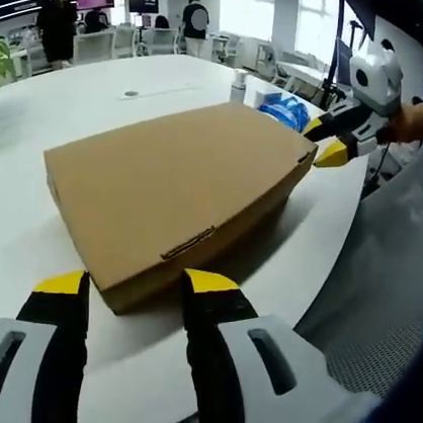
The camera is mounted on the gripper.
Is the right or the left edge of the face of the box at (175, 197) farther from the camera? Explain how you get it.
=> Normal (right, down, forward): (0.23, -0.63, -0.74)
Result: right
